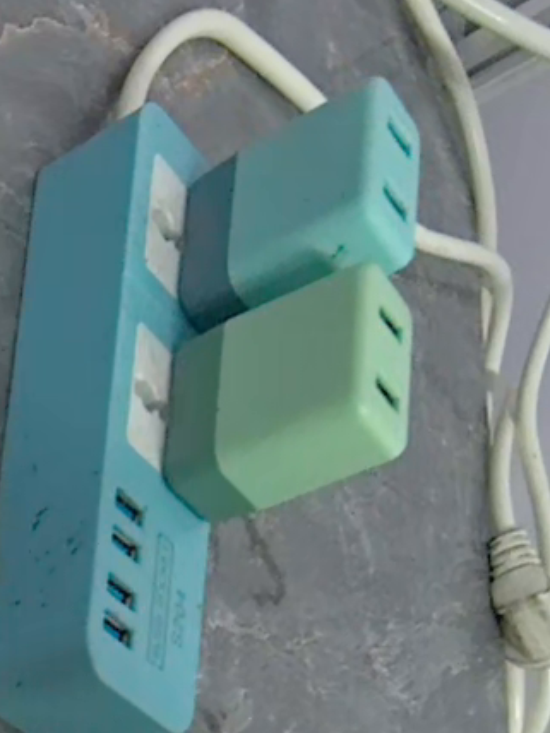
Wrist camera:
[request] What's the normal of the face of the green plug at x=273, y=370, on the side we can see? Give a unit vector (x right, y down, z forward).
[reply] (-0.47, -0.52, -0.71)
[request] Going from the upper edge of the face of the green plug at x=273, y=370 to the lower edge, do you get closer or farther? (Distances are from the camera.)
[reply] Closer.
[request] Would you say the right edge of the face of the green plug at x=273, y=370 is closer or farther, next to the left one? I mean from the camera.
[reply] Closer.
